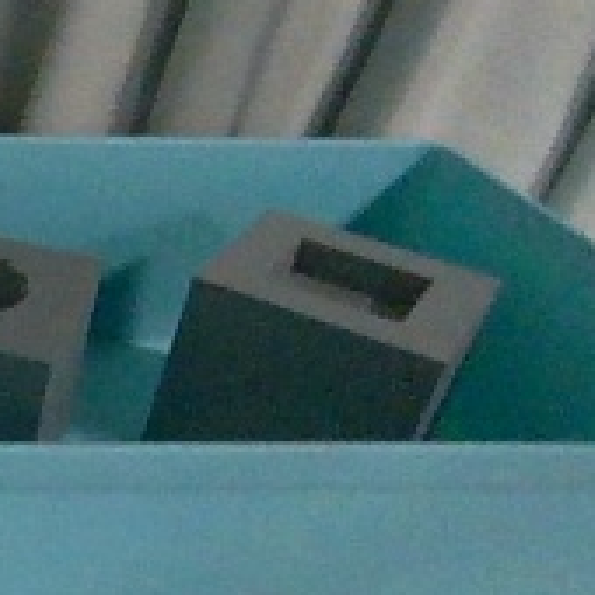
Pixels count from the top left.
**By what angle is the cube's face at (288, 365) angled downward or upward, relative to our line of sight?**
Downward by 22°

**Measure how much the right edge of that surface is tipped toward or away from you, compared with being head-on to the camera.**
Toward me by 19°

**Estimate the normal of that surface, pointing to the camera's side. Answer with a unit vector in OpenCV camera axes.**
[-0.29, 0.32, -0.90]

